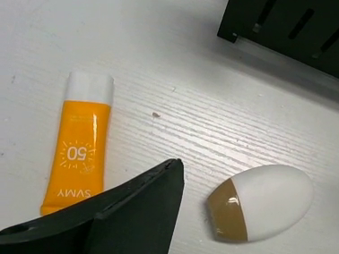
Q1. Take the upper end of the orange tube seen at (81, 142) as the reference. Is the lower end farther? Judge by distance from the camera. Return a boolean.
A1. False

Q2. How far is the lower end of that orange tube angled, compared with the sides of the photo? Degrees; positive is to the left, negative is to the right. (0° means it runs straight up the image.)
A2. 8

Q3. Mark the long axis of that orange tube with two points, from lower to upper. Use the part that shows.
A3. (70, 216) and (92, 71)

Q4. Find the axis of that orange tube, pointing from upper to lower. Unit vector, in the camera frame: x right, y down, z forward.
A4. x=-0.09, y=0.97, z=-0.22

